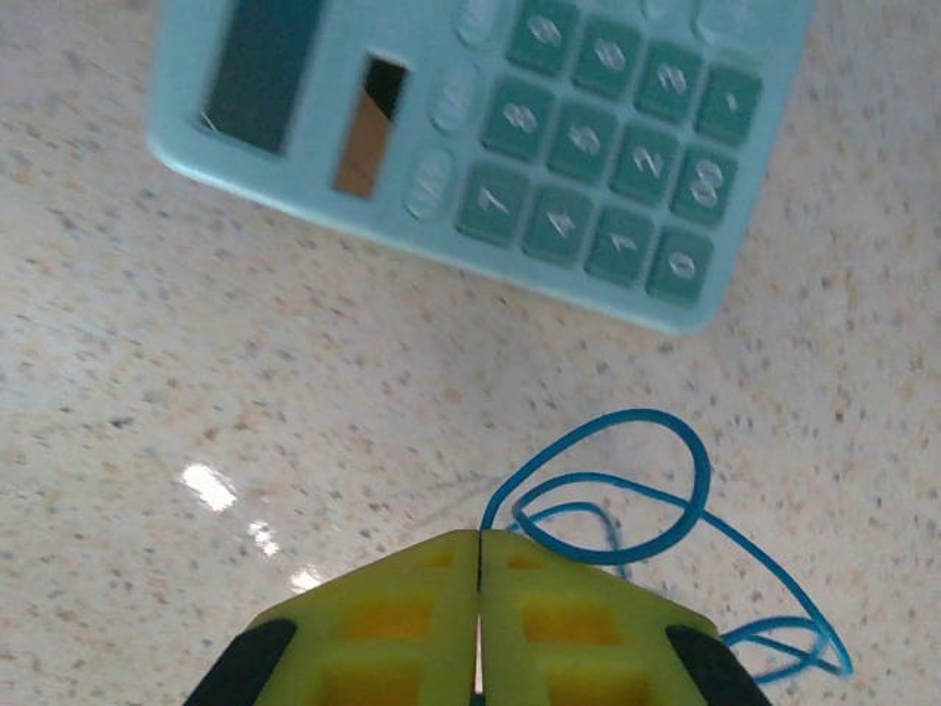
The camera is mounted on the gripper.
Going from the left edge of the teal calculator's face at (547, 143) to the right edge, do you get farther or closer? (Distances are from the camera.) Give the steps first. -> Normal (right, down, forward): x=0.14, y=0.09, z=-0.99
Result: Farther.
